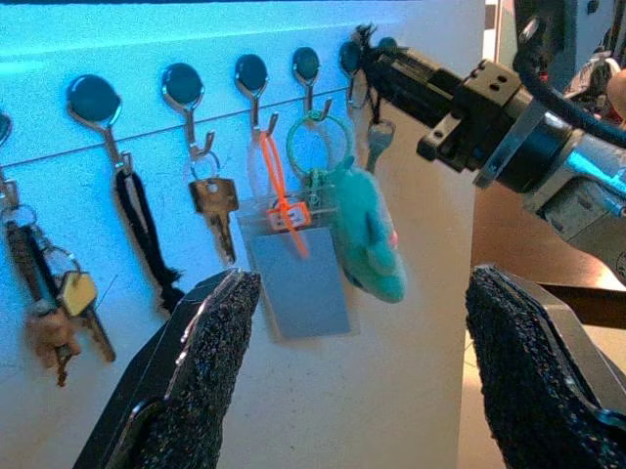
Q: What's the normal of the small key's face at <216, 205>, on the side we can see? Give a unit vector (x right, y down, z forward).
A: (0.43, 0.44, -0.79)
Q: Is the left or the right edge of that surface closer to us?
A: left
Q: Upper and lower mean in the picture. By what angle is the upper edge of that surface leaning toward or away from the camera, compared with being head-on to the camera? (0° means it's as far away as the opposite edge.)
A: 23 degrees toward
